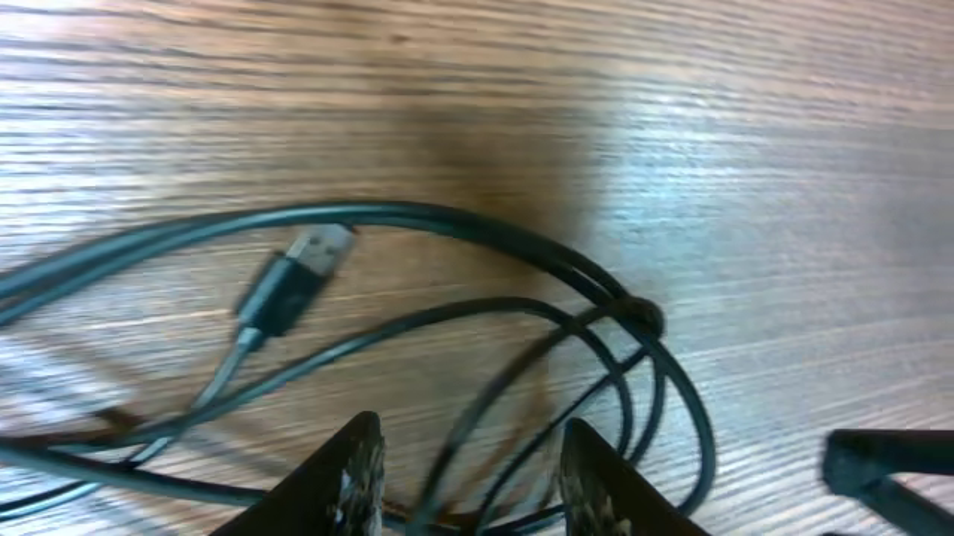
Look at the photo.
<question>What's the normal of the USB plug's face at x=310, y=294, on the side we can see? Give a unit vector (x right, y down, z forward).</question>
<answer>x=0.35, y=0.17, z=-0.92</answer>
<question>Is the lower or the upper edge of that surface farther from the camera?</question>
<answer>Lower</answer>
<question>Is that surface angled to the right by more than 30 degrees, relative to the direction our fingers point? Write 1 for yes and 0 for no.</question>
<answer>0</answer>
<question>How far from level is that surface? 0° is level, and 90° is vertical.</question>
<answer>3 degrees</answer>
